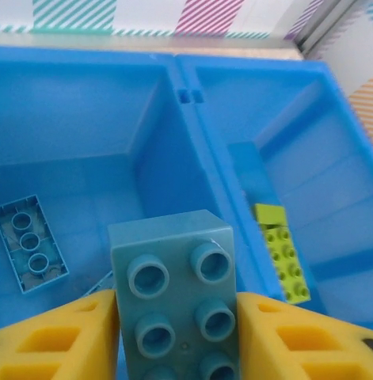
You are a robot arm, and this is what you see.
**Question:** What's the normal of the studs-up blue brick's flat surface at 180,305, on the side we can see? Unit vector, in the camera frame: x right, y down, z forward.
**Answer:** x=0.19, y=0.16, z=-0.97

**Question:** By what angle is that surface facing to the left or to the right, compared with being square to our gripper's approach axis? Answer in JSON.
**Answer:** {"direction": "right", "degrees": 9}

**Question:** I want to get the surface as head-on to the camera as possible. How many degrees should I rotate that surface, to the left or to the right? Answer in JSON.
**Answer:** {"turn": "left", "degrees": 11}

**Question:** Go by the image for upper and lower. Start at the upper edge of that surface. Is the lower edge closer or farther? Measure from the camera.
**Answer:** Farther

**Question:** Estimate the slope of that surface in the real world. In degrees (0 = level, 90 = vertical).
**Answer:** 34°

